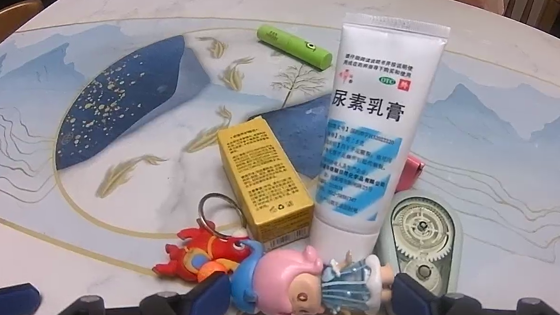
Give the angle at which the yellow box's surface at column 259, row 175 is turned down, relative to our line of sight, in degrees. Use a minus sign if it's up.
-40
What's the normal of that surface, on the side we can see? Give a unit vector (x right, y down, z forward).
(-0.03, -0.67, -0.74)
